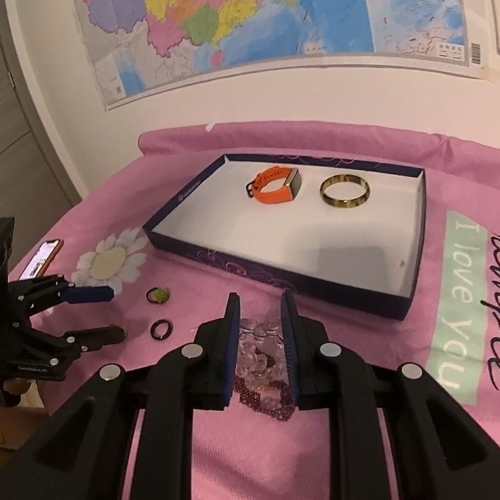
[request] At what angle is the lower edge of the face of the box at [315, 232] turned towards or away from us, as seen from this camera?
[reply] 46° towards
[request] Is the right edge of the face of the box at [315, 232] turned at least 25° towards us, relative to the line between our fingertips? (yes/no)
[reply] No
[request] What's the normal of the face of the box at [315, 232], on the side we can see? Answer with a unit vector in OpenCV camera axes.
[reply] [-0.25, -0.67, -0.70]
